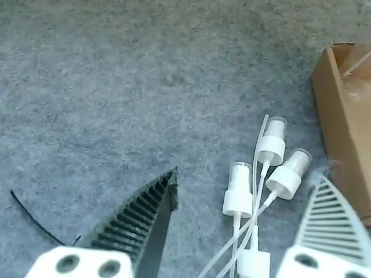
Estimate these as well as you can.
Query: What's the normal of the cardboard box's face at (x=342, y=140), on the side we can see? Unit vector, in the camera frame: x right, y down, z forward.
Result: x=-1.00, y=-0.02, z=0.01
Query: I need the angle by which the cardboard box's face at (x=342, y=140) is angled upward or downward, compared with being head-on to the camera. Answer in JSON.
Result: {"direction": "up", "degrees": 3}
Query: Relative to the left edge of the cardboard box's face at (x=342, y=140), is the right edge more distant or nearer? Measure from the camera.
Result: nearer
